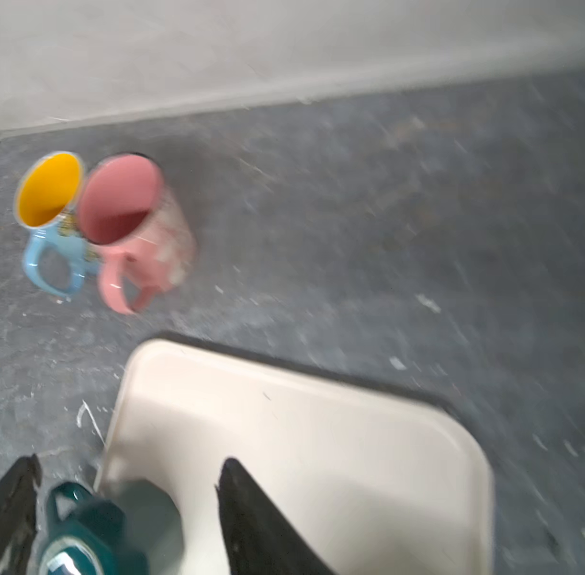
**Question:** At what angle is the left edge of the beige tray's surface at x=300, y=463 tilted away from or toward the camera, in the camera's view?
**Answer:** 0°

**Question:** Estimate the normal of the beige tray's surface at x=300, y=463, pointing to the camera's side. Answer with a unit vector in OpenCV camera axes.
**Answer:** [0.00, -0.34, -0.94]

